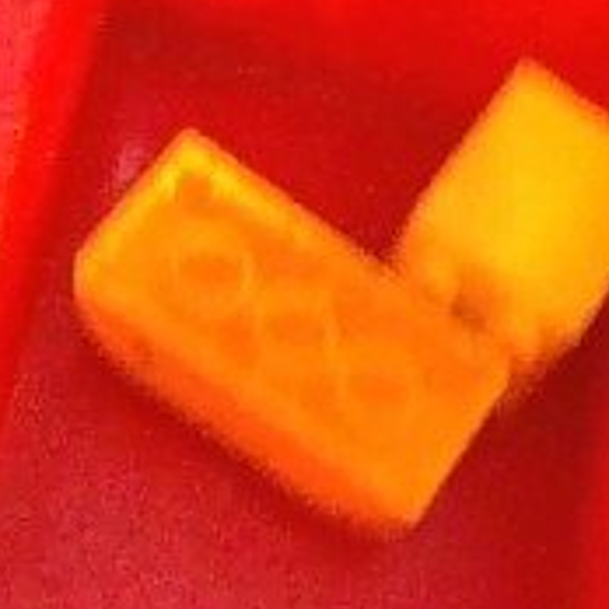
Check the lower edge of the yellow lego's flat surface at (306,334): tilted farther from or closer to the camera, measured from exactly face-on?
closer
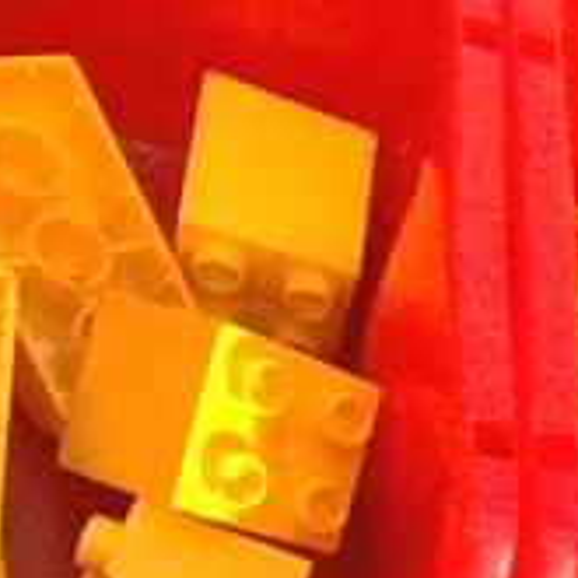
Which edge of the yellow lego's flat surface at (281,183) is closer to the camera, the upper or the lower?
lower
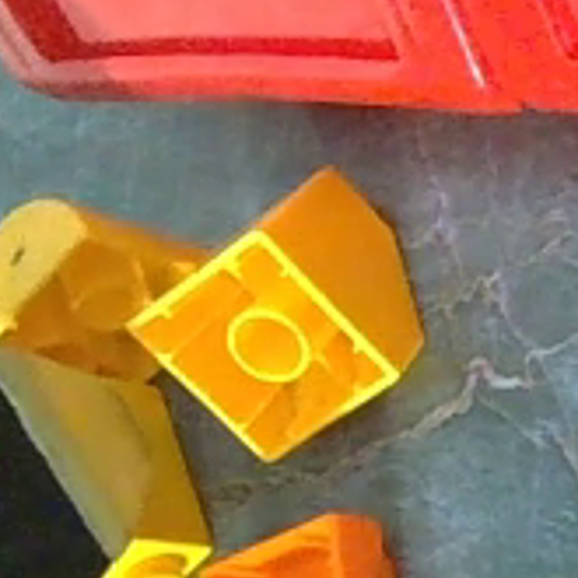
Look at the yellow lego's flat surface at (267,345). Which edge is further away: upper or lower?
lower
